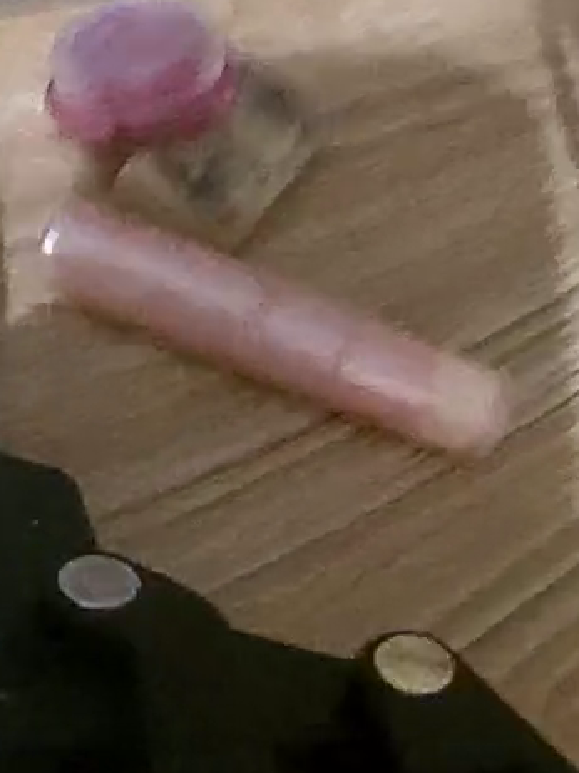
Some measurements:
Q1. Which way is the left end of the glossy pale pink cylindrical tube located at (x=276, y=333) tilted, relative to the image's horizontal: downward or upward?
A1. Up

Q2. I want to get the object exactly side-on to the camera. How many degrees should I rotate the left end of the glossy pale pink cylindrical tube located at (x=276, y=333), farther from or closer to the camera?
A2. Turn it 9° farther from the camera

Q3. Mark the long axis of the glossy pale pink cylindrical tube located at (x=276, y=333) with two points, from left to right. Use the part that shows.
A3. (x=42, y=234) and (x=507, y=429)

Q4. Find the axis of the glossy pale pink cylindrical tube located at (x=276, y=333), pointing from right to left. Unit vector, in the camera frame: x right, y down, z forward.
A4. (-0.90, -0.39, -0.18)

